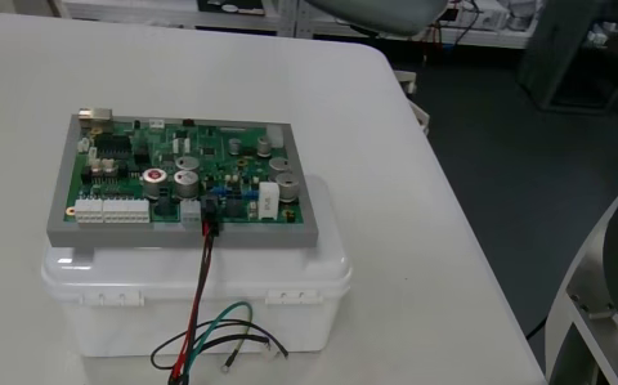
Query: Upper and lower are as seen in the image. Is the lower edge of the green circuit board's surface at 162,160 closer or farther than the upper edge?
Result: Closer.
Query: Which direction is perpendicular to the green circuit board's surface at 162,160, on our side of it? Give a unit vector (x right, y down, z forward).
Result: [0.11, -0.83, -0.55]
